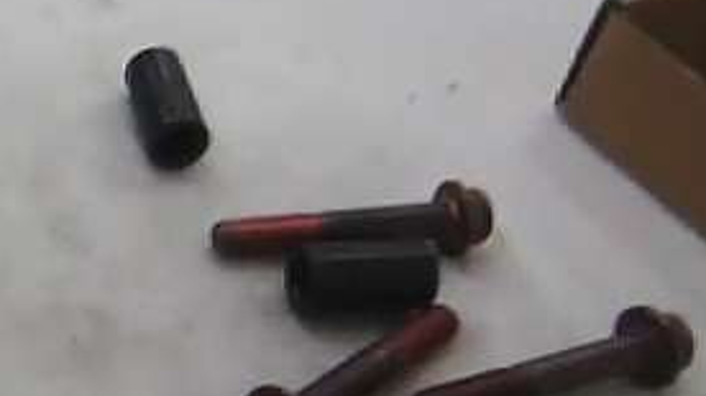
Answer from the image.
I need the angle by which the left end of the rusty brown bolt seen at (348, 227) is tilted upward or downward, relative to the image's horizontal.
5° down.
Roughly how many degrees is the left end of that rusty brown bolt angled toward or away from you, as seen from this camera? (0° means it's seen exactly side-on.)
25° toward.
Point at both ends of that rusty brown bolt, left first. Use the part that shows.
(210, 239) and (493, 213)
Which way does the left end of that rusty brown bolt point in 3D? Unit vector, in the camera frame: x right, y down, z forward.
[-0.90, 0.08, -0.43]
